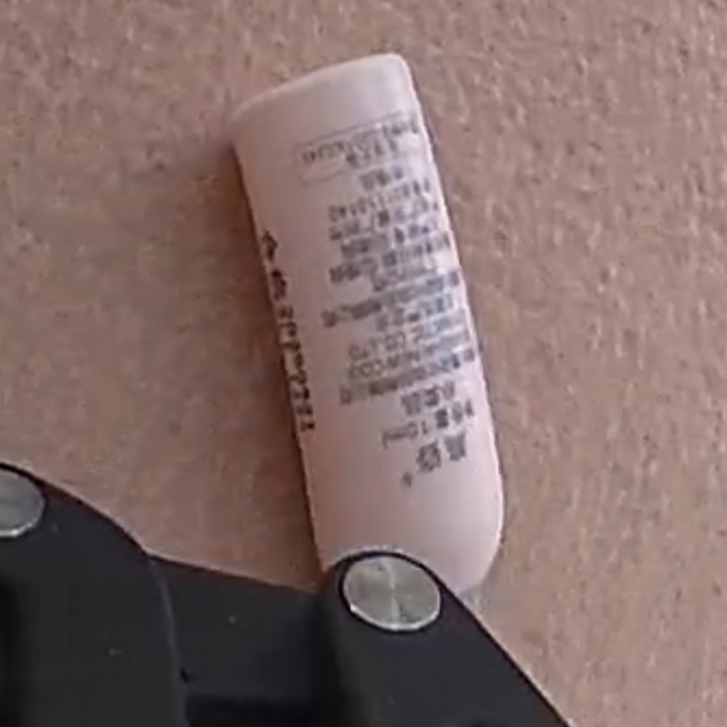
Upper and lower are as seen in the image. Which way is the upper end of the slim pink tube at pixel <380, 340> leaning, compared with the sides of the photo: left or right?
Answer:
Left
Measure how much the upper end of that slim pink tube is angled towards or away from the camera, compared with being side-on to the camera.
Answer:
3 degrees towards the camera
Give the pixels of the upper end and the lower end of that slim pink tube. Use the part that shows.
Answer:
<313, 73> and <426, 610>
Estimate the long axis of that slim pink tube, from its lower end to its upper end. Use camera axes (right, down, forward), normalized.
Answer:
x=-0.25, y=-0.97, z=-0.07
